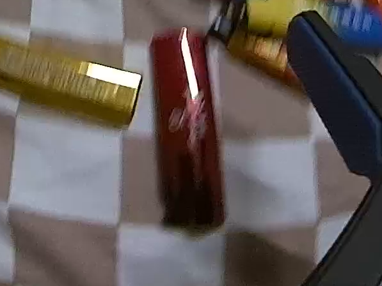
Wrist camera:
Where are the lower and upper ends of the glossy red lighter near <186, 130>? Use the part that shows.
<194, 229> and <176, 29>

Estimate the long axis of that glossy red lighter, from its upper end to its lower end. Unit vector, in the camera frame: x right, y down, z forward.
[0.10, 0.99, 0.06]

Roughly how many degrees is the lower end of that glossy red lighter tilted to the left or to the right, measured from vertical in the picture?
Right by 5°

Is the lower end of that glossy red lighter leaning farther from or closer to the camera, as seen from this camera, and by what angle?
Farther by 1°

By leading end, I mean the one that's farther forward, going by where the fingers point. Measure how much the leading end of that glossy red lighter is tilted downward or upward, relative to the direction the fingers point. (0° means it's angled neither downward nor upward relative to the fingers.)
Up by 42°

